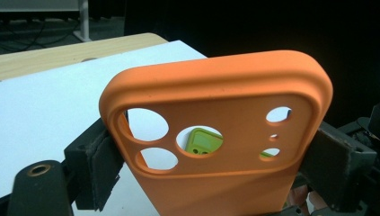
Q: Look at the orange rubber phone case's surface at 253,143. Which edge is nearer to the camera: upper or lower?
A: upper
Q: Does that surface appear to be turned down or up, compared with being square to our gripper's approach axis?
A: down
